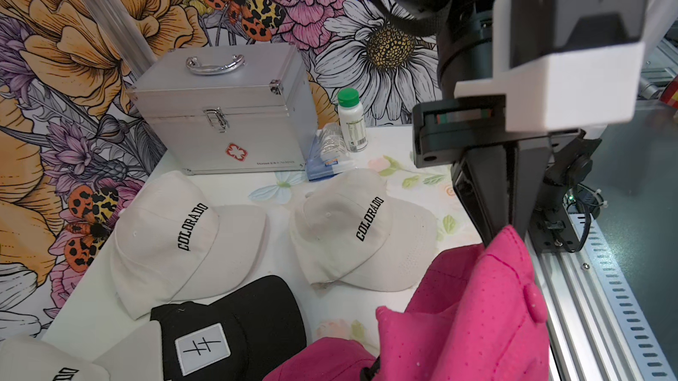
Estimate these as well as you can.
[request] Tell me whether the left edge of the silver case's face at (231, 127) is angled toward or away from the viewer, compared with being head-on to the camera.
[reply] away
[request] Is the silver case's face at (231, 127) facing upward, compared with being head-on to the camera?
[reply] no
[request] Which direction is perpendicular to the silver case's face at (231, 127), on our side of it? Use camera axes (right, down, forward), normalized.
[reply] [-0.11, 0.68, -0.72]
